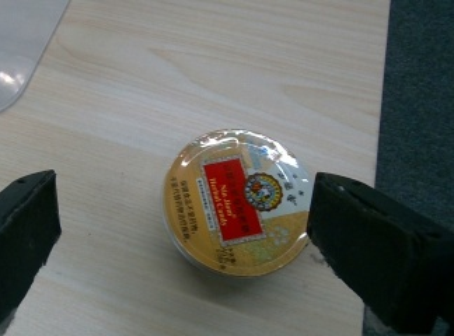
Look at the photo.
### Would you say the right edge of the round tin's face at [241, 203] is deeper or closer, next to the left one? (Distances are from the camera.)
Deeper

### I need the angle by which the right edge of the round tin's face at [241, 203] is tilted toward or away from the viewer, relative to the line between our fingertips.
2° toward

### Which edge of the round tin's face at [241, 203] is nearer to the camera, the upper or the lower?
Lower

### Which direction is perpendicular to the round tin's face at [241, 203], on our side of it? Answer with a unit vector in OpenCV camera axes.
[0.18, -0.34, -0.92]

